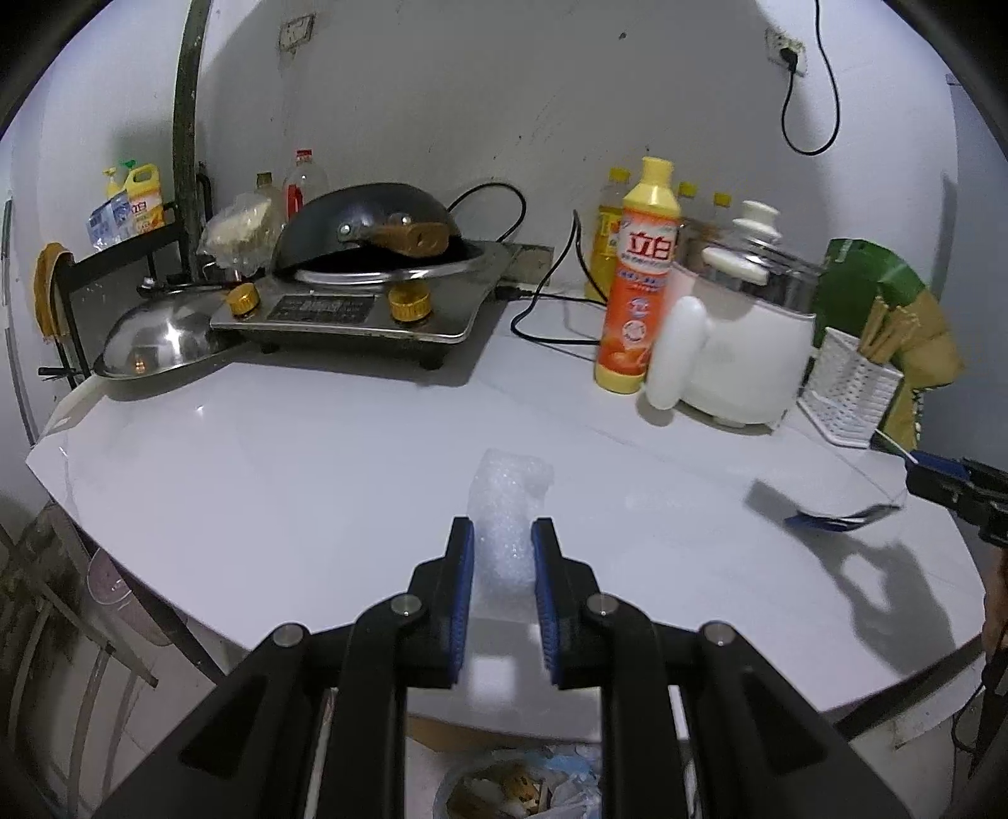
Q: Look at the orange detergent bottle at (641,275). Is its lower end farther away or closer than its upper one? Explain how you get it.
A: Ends: lower (616,392); upper (658,158)
Axis, upper to lower (right, down, forward): x=-0.07, y=0.85, z=0.53
Result: farther away
